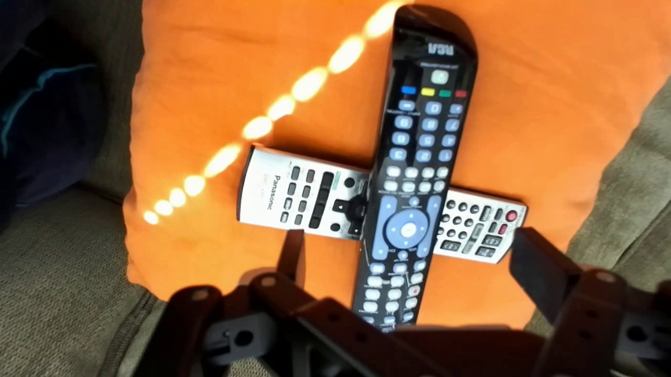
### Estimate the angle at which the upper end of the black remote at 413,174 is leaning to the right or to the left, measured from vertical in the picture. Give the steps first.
Ends: upper 447,7; lower 381,330
Result: 12° right

